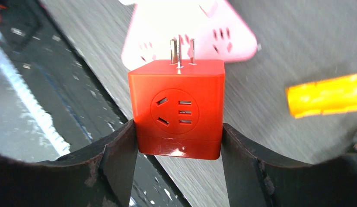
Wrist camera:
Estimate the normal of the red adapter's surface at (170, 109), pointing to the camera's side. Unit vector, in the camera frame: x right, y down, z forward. [-0.19, 0.36, -0.91]
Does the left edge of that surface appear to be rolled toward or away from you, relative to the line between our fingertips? Away from me
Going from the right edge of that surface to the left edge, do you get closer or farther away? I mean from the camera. Farther away
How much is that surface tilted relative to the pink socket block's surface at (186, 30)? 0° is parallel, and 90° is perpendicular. 5 deg
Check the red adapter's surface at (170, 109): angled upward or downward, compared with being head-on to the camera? Downward
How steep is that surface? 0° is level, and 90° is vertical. 18 deg
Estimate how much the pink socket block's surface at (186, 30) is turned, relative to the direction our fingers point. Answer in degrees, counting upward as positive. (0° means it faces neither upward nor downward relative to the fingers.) 24
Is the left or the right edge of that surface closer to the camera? The right edge
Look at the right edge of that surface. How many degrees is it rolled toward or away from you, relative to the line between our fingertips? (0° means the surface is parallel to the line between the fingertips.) Toward me by 12 deg
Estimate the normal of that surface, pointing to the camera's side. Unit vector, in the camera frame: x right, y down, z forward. [-0.23, 0.43, -0.87]
